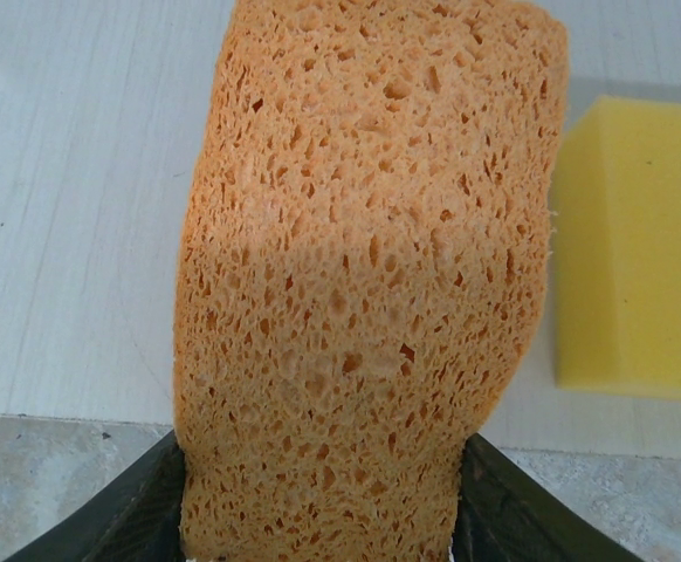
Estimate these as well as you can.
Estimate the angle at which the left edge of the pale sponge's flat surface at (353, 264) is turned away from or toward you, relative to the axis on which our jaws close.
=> away from me by 1°
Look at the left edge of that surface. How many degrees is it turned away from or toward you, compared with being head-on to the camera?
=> toward me by 3°
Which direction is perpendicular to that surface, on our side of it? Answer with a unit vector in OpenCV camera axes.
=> (0.03, 0.01, -1.00)
